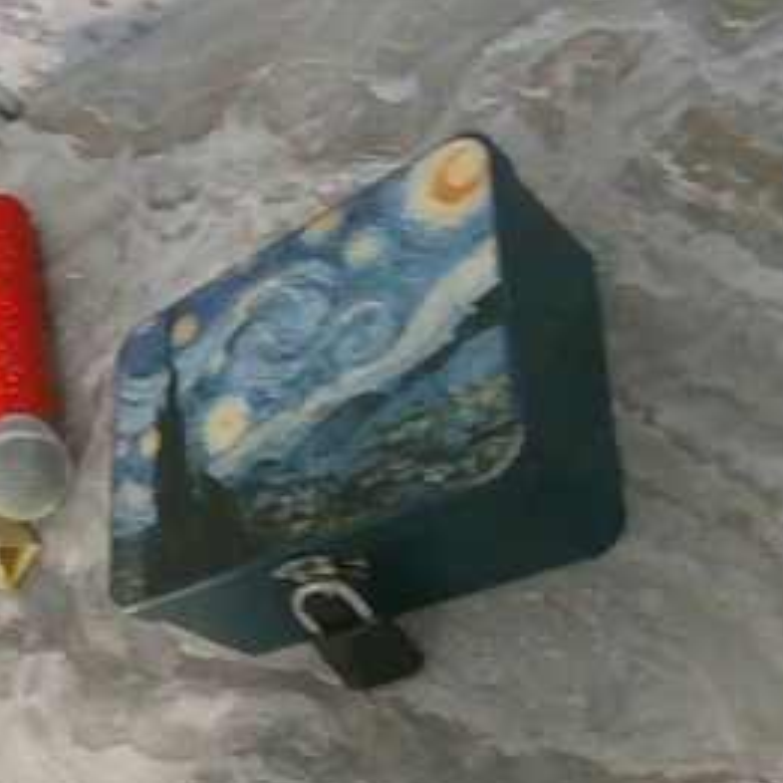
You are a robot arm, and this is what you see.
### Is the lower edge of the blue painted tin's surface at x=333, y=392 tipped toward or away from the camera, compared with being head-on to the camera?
toward

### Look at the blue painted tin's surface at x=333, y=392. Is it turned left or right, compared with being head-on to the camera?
left

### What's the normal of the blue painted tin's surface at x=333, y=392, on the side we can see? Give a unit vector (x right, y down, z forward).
x=-0.57, y=-0.40, z=-0.72

